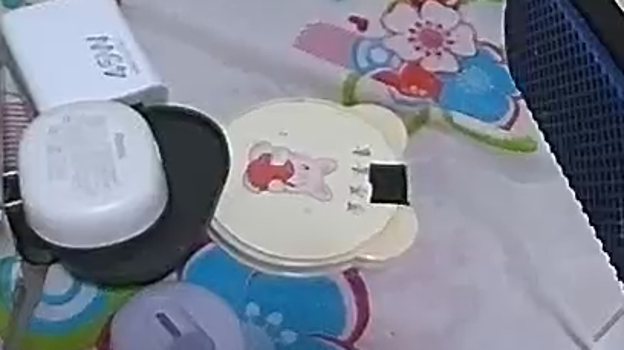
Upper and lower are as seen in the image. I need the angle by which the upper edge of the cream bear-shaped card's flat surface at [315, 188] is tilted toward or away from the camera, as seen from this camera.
away from the camera by 34°

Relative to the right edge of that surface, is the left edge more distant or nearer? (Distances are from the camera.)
nearer

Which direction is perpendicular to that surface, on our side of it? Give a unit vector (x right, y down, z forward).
x=0.12, y=-0.56, z=-0.82

